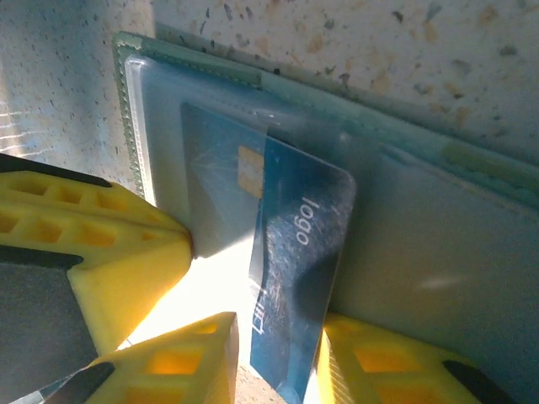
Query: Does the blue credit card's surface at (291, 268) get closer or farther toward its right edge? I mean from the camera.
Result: closer
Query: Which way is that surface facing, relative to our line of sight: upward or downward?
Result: downward
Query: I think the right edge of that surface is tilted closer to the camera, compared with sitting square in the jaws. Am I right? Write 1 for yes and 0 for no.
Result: 1
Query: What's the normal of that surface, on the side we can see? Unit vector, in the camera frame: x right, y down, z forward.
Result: x=-0.67, y=0.31, z=-0.67
